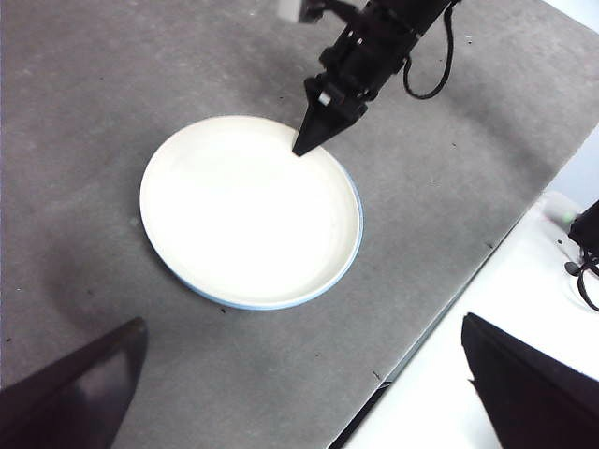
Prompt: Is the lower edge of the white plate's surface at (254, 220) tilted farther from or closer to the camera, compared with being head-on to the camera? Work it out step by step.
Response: Normal (right, down, forward): x=0.21, y=-0.44, z=-0.87
Result: closer to the camera

